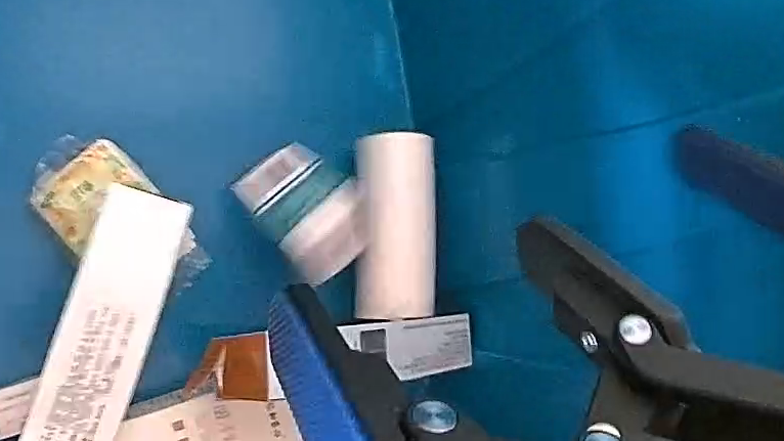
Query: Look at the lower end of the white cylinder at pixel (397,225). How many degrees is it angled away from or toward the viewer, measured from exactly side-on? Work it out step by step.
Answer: Ends: lower (398,318); upper (392,132)
Axis, upper to lower (right, down, forward): [0.05, 1.00, -0.03]
Result: toward the viewer by 1 degree
